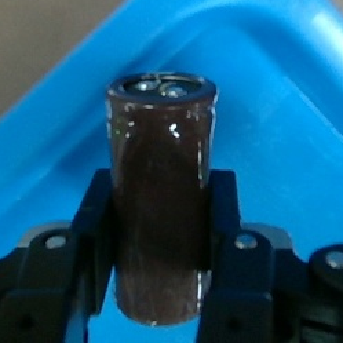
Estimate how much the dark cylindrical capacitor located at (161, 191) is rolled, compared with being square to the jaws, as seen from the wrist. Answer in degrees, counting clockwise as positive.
0

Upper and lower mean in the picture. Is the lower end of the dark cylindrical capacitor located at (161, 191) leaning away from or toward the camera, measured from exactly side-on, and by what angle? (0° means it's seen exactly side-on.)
28° away from the camera

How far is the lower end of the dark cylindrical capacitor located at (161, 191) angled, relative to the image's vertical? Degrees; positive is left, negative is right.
-2

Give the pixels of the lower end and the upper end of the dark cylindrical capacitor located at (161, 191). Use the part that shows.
(166, 325) and (157, 72)

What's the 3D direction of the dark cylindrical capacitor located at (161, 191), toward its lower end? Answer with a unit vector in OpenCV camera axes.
(0.03, 0.91, 0.42)

